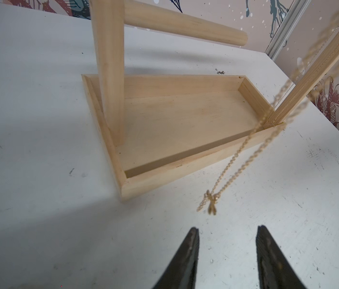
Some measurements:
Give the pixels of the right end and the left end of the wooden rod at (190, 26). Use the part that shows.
(247, 39) and (122, 12)
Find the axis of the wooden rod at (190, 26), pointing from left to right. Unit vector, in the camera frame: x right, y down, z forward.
x=0.88, y=-0.27, z=0.38
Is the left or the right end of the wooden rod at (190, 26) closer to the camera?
Left
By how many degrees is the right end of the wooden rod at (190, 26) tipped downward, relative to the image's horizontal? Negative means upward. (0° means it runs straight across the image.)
12
